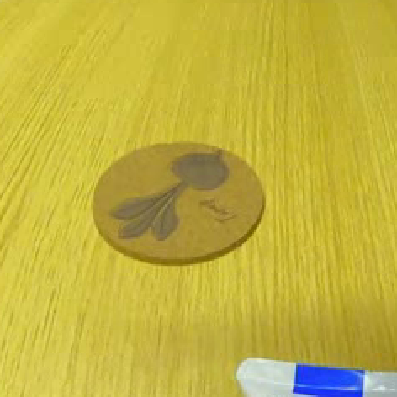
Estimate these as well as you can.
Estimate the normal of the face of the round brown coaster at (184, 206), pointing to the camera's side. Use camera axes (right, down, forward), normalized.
[-0.01, -0.70, -0.71]
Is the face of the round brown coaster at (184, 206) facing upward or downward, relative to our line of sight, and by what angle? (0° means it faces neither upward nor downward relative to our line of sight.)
44 deg up
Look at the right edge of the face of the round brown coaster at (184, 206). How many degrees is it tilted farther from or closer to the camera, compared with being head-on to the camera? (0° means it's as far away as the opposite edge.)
2 deg closer
